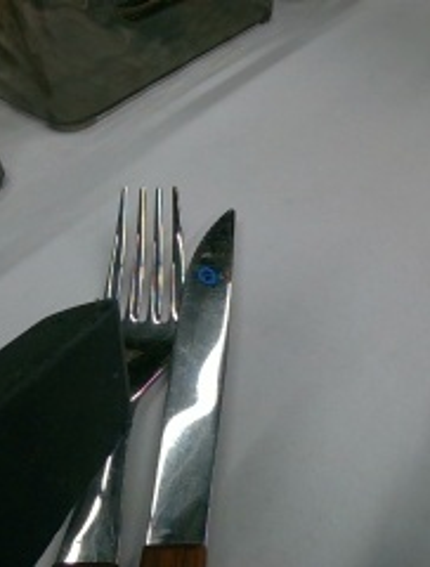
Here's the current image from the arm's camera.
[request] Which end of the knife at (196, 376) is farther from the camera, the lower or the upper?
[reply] the upper end
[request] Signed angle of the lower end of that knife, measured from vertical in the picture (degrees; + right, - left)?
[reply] -8
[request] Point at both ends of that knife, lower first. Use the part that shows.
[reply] (170, 566) and (219, 209)
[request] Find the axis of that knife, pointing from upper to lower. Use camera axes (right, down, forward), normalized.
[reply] (-0.10, 0.77, -0.63)
